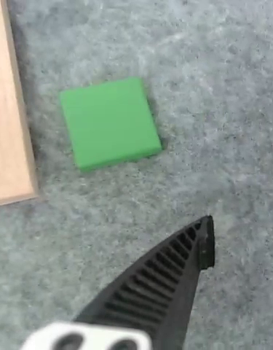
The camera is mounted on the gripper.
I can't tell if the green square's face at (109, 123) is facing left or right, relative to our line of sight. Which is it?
Left.
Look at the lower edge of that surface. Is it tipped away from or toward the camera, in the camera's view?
Toward.
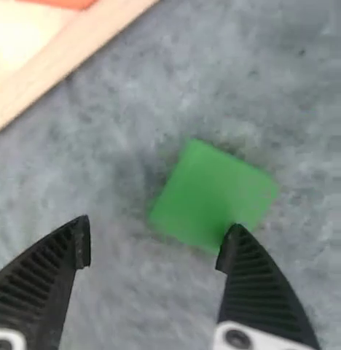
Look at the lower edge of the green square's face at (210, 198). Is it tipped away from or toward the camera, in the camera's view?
Away.
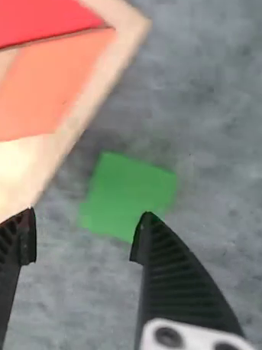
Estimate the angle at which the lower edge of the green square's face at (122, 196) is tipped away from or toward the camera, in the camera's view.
13° away.
